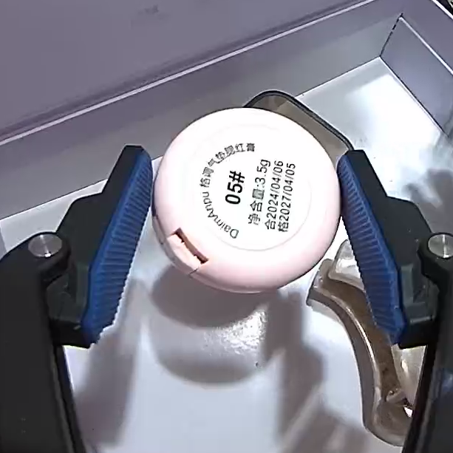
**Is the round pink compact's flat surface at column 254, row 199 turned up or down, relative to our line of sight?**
up

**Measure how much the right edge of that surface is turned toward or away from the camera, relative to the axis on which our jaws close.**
away from the camera by 9°

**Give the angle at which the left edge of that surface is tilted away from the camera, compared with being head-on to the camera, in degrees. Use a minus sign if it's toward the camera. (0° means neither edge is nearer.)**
-12

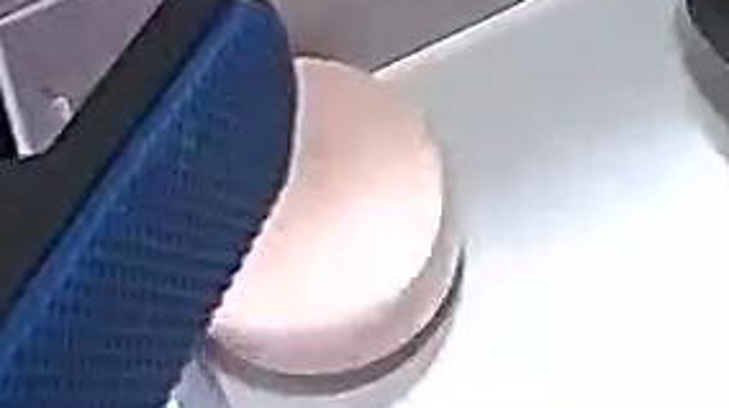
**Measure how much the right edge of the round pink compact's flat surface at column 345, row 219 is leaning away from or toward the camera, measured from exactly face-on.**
toward the camera by 15°

